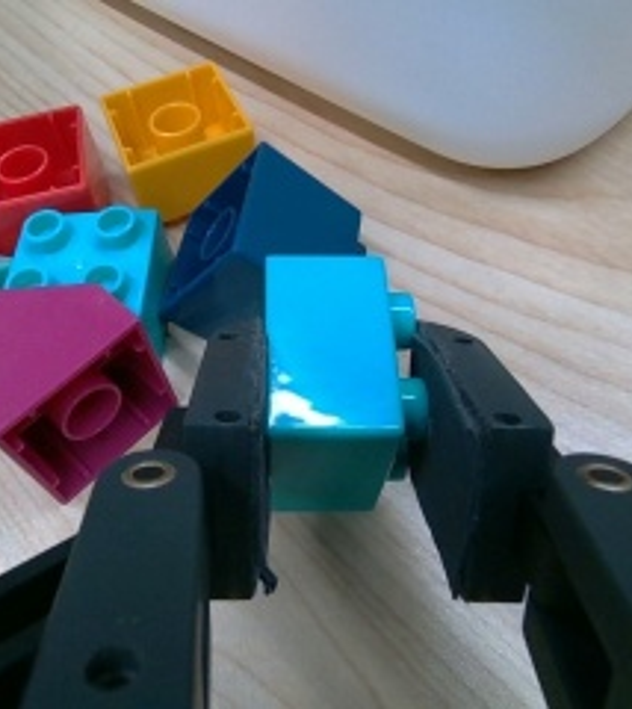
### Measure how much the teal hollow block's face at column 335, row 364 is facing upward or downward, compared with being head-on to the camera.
40 degrees upward

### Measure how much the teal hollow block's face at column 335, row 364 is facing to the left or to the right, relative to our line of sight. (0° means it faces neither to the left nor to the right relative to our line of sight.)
7 degrees to the right

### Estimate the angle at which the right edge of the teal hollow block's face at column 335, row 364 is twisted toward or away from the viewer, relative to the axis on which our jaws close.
1 degree away from the viewer

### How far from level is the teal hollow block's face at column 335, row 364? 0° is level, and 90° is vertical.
10 degrees

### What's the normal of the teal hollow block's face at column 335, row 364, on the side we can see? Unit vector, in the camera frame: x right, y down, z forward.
[0.07, -0.65, -0.76]

